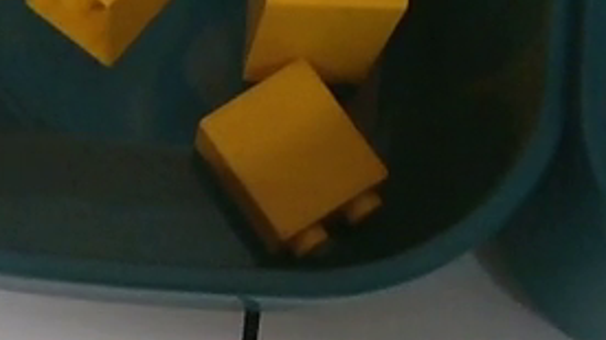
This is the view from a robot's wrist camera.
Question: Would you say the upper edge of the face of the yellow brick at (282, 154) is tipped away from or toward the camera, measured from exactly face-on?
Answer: away

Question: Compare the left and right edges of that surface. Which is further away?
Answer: right

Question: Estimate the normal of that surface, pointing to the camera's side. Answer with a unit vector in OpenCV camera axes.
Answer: [0.18, -0.35, -0.92]

